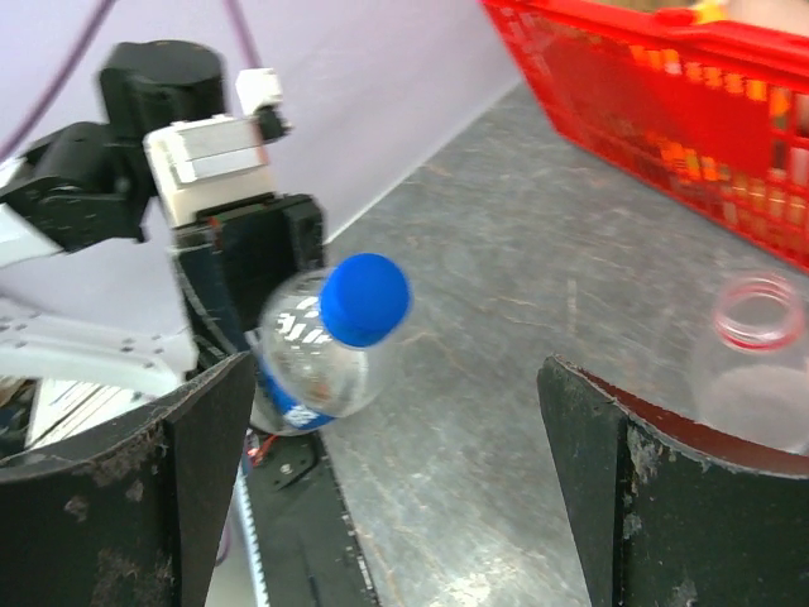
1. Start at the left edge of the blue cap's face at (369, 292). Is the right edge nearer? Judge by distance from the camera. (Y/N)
N
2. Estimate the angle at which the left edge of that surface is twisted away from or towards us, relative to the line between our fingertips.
towards by 18 degrees
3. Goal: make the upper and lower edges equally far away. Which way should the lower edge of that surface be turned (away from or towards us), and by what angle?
turn it away from us by 17 degrees
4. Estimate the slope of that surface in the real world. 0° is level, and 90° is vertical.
52 degrees
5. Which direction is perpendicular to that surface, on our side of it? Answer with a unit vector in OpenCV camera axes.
x=0.32, y=-0.27, z=-0.91
